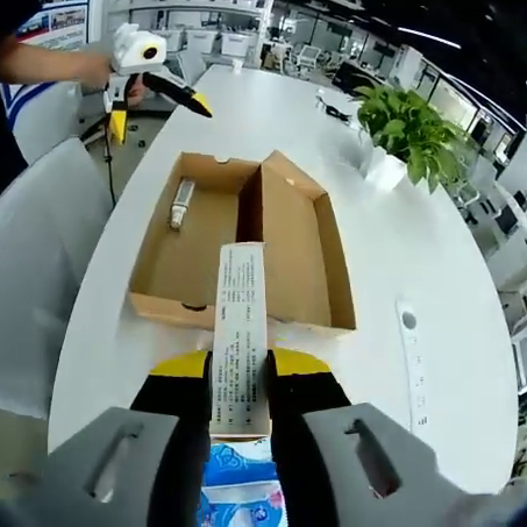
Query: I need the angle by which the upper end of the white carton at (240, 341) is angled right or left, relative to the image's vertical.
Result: 2° right.
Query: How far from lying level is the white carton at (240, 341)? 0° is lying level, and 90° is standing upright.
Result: 9°.
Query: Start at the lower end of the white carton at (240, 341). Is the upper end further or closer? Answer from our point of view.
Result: Further.
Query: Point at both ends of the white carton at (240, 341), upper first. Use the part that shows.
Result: (243, 242) and (237, 438)
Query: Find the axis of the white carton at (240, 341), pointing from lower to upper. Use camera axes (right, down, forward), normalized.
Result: [-0.04, -0.74, 0.68]
